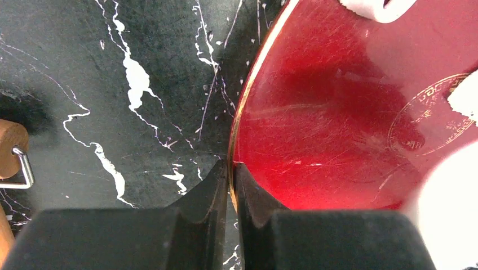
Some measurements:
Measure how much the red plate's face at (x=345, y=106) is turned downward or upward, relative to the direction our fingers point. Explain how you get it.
Normal (right, down, forward): x=0.18, y=0.58, z=-0.80
Fingers: x=-0.01, y=-0.76, z=0.65
Result: 14 degrees up
